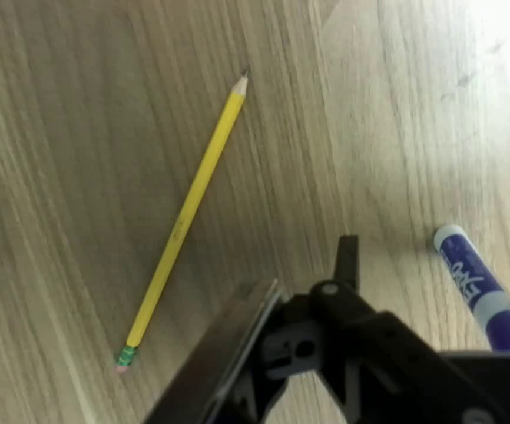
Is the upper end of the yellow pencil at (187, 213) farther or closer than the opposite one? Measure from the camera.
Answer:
Closer
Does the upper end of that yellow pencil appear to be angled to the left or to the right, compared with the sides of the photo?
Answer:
To the right
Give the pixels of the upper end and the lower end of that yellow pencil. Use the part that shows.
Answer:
(248, 70) and (119, 372)
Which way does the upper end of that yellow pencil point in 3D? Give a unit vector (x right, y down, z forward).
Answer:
[0.38, -0.85, -0.35]
